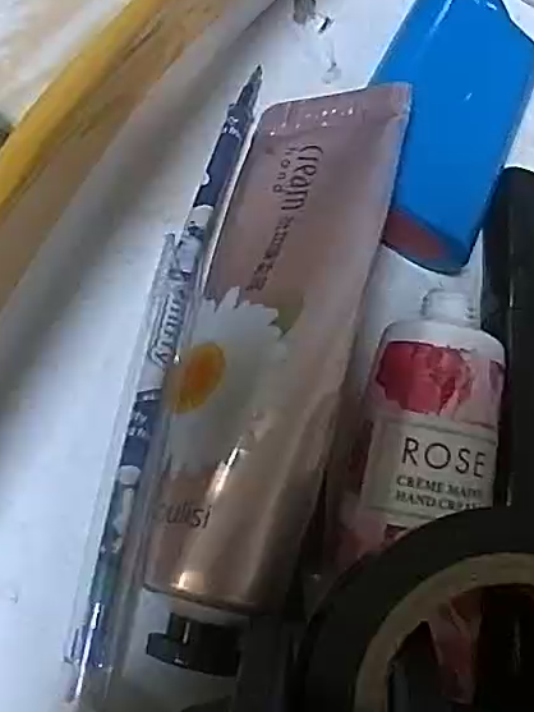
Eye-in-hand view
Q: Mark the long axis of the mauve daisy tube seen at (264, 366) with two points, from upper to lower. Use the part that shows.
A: (354, 70) and (184, 666)
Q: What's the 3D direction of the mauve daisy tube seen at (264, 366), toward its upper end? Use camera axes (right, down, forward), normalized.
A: [0.26, -0.91, 0.32]
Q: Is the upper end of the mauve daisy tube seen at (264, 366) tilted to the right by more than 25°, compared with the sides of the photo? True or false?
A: false
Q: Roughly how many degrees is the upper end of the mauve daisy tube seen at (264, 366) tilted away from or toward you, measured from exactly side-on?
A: away by 21°
